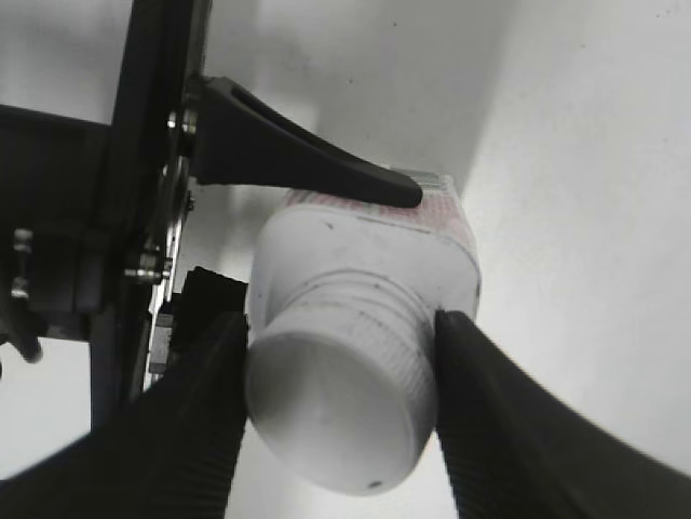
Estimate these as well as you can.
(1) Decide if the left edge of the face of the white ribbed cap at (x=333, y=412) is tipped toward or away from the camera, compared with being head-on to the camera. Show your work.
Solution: Normal (right, down, forward): x=-0.27, y=0.30, z=-0.91
Result: Away.
